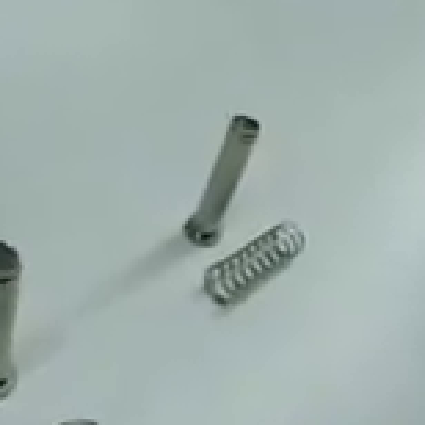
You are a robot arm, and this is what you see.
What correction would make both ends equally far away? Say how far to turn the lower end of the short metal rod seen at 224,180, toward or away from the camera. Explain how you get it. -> Ends: lower 196,244; upper 250,117
Axis, upper to lower (right, down, forward): x=-0.32, y=0.72, z=0.62
Result: Turn it toward the camera by 35 degrees
